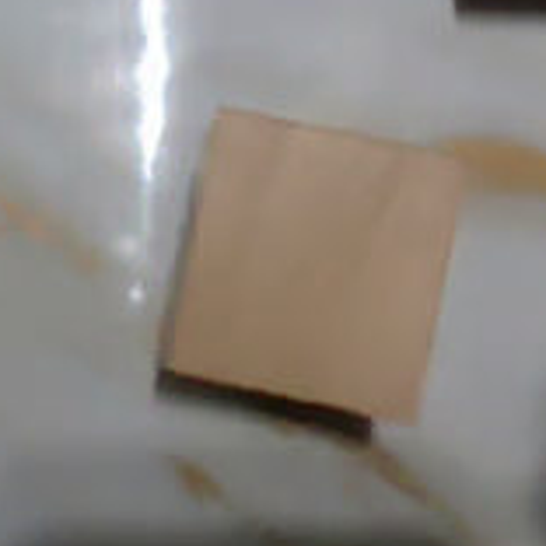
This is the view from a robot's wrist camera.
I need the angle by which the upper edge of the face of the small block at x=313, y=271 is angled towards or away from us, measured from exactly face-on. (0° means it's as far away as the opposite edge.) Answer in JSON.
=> {"direction": "none", "degrees": 0}
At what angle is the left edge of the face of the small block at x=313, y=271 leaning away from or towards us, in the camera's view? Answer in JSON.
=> {"direction": "towards", "degrees": 6}
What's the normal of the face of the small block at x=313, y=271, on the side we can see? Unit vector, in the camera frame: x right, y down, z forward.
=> x=0.07, y=-0.01, z=-1.00
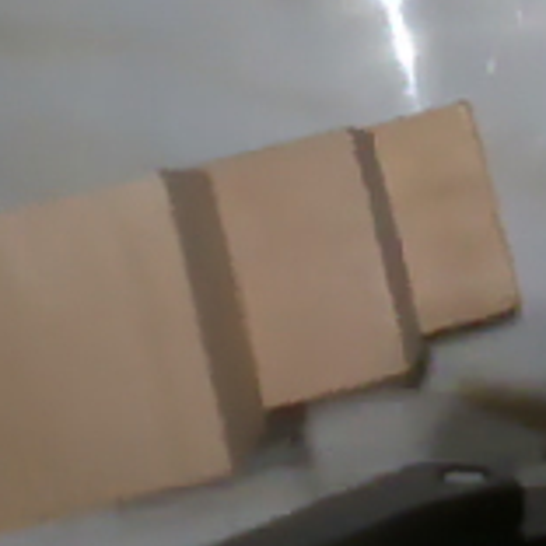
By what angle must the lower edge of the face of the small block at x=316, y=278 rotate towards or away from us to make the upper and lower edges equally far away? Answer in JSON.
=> {"turn": "none", "degrees": 0}
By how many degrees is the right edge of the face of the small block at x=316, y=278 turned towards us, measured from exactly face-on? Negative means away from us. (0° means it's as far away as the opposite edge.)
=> 10
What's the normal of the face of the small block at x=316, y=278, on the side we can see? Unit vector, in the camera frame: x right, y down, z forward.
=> x=-0.20, y=-0.01, z=-0.98
